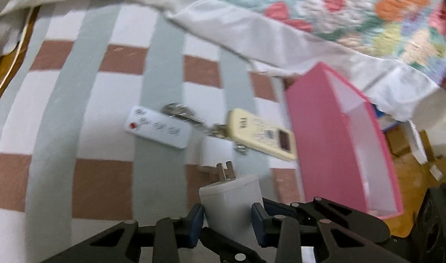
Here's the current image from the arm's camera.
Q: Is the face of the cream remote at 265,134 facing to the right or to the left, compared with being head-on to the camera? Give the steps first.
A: Normal (right, down, forward): [0.46, -0.46, -0.76]
Result: right
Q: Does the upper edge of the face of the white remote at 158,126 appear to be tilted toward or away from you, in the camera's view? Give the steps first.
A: Normal (right, down, forward): [0.40, -0.43, -0.81]
Result: away
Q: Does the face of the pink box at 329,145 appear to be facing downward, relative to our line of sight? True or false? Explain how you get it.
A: Normal (right, down, forward): [-0.90, -0.21, -0.39]
Result: false
